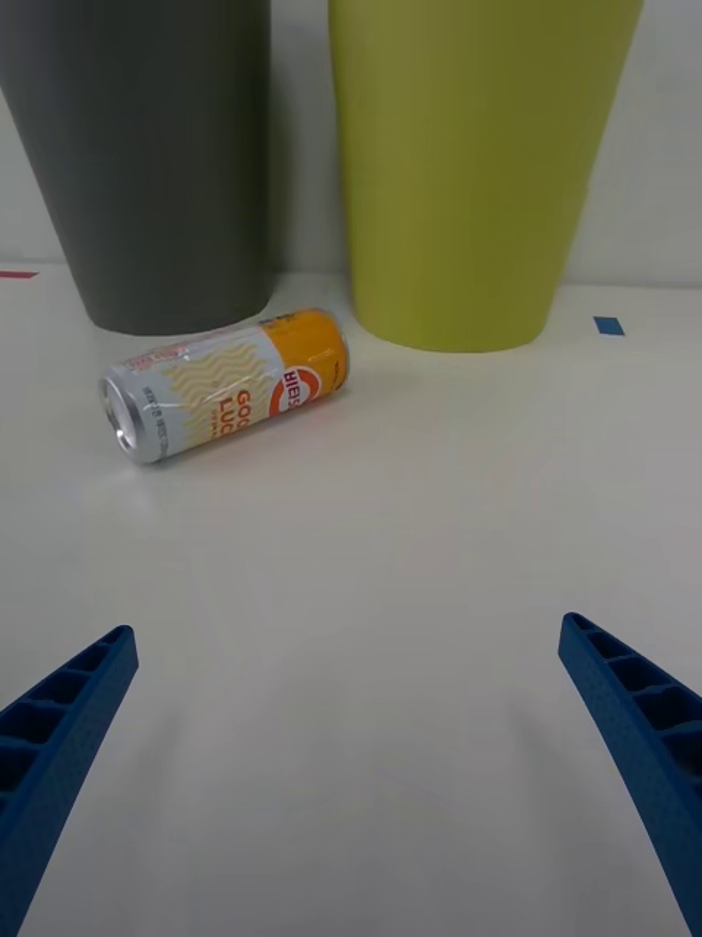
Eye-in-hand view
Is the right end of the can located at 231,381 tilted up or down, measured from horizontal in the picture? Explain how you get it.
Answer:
Ends: right 346,342; left 110,423
Result: up
